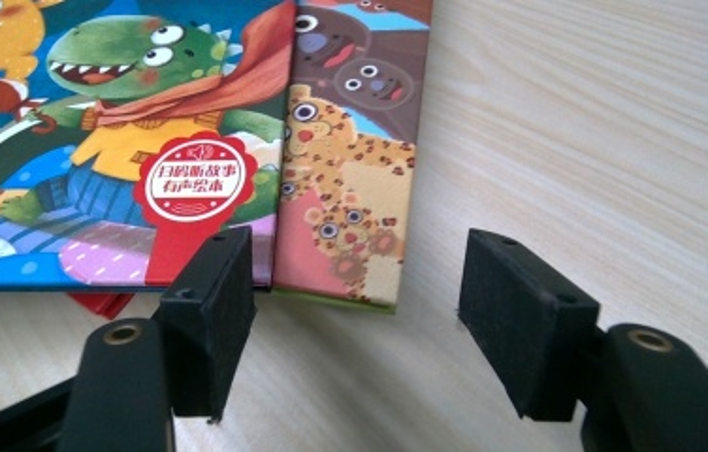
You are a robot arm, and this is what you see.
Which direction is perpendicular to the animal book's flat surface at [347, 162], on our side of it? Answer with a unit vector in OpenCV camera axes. x=0.03, y=-0.50, z=-0.86
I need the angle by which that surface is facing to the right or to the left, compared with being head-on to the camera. To the right by 1°
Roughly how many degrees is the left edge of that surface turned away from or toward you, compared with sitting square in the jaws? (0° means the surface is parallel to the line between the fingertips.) Away from me by 3°
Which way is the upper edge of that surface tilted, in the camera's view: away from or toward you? Away from me
